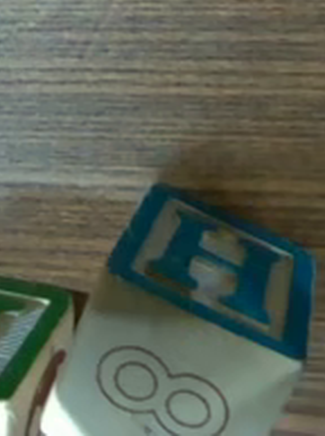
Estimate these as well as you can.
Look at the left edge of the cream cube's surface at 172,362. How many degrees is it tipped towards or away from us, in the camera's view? Away by 7 deg.
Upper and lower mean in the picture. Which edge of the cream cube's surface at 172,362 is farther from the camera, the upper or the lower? Lower.
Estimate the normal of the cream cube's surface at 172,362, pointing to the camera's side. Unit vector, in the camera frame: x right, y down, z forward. [-0.12, 0.17, -0.98]
